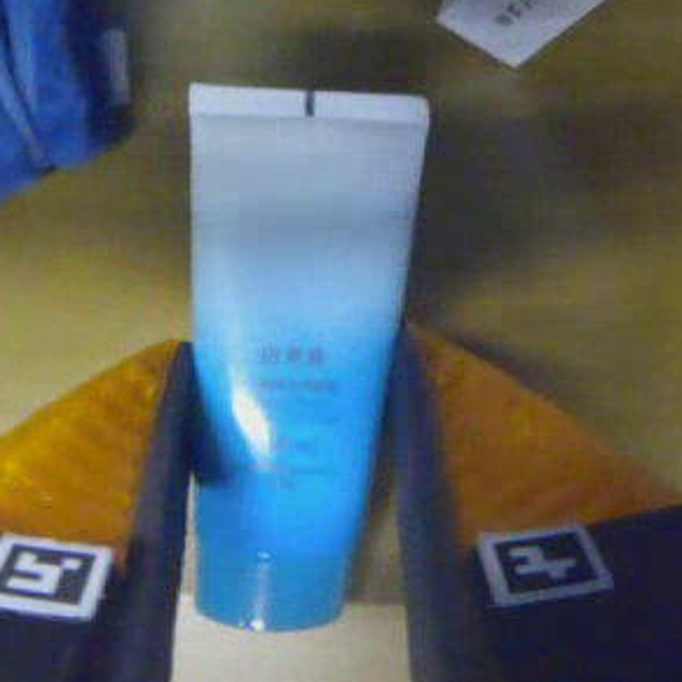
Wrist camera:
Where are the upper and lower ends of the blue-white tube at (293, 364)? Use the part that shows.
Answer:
(314, 90) and (270, 630)
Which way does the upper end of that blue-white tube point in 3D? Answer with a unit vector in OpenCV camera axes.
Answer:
[0.07, -0.94, -0.34]
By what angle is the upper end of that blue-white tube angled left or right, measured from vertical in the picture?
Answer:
right by 5°
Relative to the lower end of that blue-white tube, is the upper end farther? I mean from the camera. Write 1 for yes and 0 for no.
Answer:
0
